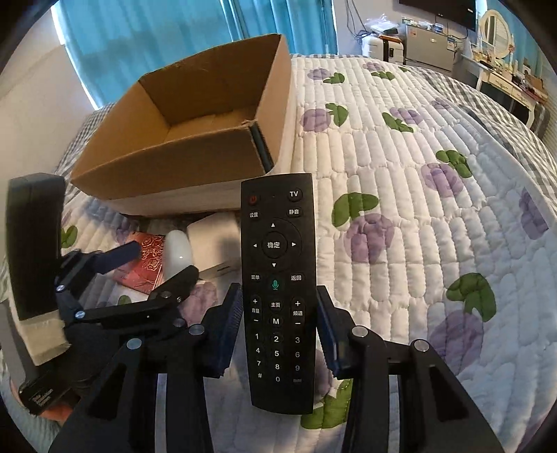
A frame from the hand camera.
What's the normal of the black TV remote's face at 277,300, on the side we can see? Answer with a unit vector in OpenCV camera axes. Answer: x=-0.23, y=-0.13, z=-0.96
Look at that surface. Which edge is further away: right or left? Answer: left
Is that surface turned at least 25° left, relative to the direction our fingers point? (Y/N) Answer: N
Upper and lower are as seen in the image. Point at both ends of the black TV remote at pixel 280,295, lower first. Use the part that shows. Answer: 283,415 and 277,174
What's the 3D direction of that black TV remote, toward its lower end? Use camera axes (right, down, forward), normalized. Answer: x=0.03, y=0.99, z=-0.14
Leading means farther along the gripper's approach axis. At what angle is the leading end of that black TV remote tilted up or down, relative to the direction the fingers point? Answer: 69° up
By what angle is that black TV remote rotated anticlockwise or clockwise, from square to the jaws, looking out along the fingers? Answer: 2° anticlockwise
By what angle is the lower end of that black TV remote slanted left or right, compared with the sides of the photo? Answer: 2° right
